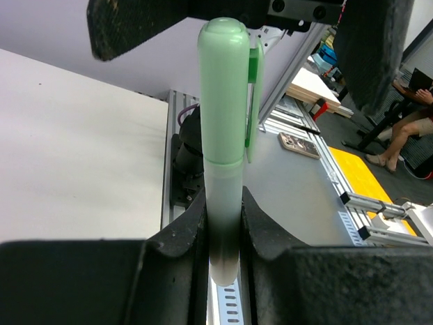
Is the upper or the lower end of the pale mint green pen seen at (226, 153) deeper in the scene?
Lower
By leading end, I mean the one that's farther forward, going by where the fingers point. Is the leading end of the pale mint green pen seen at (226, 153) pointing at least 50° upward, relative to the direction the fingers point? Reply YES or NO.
YES
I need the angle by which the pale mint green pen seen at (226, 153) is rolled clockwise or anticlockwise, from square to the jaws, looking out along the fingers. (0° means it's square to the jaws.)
Clockwise by 2°
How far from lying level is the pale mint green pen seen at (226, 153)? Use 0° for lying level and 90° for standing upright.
65°
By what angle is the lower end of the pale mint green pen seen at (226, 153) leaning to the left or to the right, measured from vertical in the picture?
Left by 2°
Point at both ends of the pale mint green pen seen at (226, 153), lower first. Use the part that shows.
(222, 285) and (230, 18)
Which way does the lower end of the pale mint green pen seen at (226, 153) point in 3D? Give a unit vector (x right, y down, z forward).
(0.00, 0.83, 0.56)
